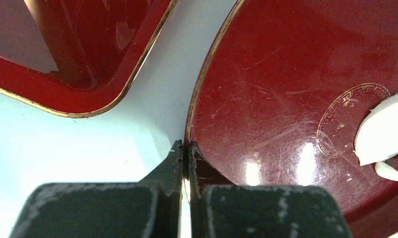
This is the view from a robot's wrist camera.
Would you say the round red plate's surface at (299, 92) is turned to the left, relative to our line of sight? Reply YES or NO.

NO

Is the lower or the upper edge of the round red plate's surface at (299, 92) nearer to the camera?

upper

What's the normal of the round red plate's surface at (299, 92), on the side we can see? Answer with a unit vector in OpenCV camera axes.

x=0.28, y=0.41, z=-0.87

